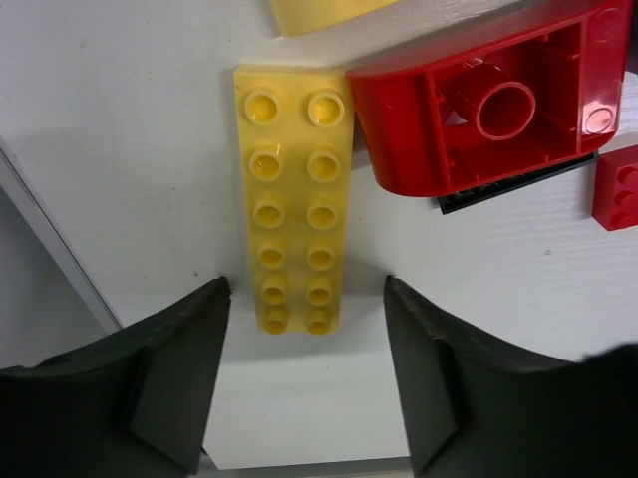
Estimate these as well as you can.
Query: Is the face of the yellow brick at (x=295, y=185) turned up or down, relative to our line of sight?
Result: Down
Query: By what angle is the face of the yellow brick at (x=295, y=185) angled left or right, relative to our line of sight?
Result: 4 degrees left
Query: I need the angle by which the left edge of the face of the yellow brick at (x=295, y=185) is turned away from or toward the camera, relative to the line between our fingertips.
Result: 1 degree away from the camera
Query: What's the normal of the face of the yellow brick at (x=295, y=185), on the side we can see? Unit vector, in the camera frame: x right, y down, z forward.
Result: (-0.01, 0.56, -0.83)
